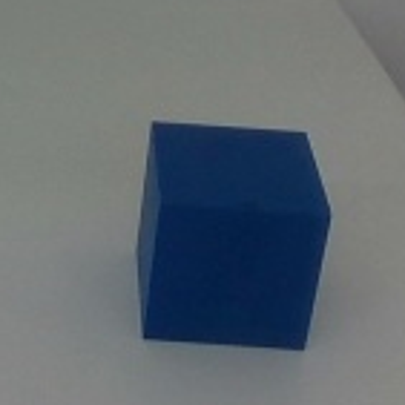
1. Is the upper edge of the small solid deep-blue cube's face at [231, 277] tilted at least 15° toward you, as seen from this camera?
Yes
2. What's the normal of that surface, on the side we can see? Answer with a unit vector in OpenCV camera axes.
x=0.06, y=0.57, z=-0.82
